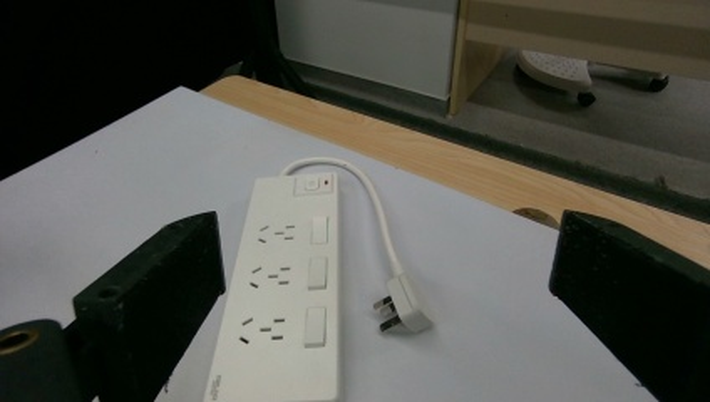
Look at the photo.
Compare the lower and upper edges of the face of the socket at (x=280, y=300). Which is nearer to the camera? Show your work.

Normal (right, down, forward): (-0.09, -0.70, -0.71)
Result: The lower edge

